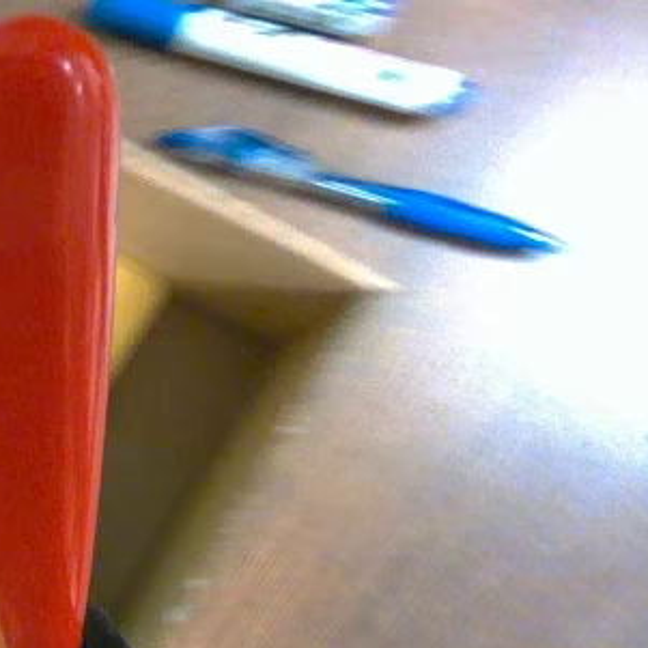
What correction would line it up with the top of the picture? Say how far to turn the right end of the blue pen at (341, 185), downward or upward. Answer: Turn it up by 18°
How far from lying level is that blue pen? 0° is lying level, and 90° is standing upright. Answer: 2°
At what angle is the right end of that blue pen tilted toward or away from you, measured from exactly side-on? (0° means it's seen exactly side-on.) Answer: Away by 7°
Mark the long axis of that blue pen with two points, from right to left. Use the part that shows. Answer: (556, 255) and (160, 126)
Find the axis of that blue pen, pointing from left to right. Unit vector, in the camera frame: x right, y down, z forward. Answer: [0.91, 0.39, 0.16]
